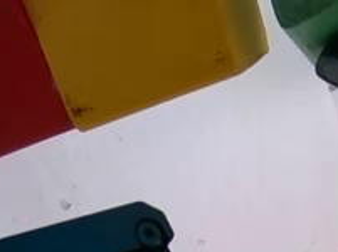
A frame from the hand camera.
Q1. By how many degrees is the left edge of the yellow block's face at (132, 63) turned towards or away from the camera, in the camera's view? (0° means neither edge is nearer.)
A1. 11° away

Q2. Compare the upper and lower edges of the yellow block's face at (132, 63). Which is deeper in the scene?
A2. lower

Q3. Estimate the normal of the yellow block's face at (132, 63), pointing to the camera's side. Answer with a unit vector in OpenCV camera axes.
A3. x=-0.12, y=0.54, z=-0.83

